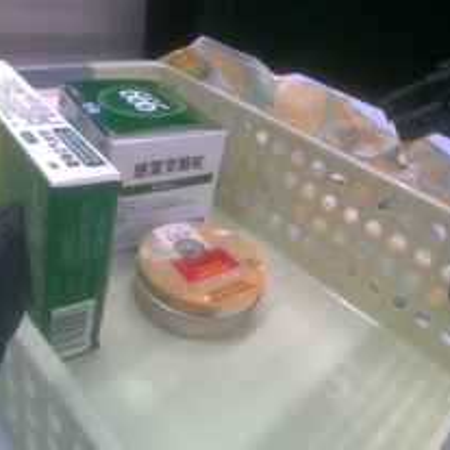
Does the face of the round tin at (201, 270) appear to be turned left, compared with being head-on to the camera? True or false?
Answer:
False.
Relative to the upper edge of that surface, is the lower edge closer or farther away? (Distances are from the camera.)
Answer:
Closer.
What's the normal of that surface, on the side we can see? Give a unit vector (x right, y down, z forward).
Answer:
(0.23, -0.78, -0.59)
